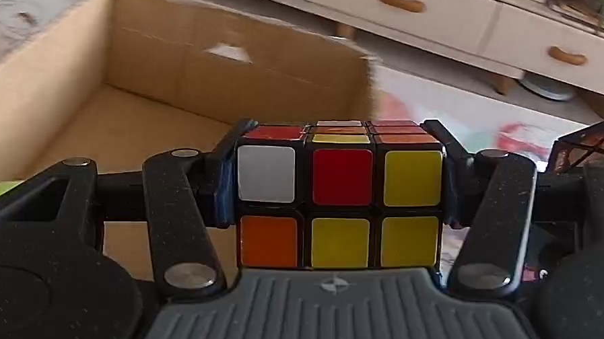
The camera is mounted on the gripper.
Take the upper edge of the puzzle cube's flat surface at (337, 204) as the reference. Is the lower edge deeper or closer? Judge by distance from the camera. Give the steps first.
Normal (right, down, forward): (-0.09, 0.33, -0.94)
Result: deeper
